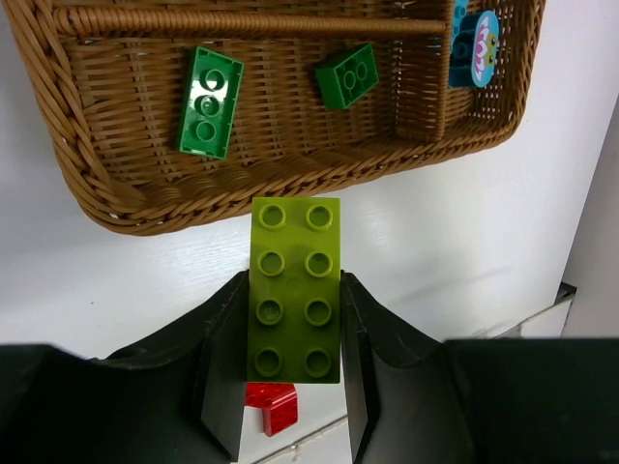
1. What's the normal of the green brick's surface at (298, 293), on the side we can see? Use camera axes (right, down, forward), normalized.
(0.04, -0.19, -0.98)
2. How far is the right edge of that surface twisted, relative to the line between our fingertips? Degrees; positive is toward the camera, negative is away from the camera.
-3
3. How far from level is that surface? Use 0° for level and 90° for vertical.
44°
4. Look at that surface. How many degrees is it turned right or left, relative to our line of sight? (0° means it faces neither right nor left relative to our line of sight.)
0°
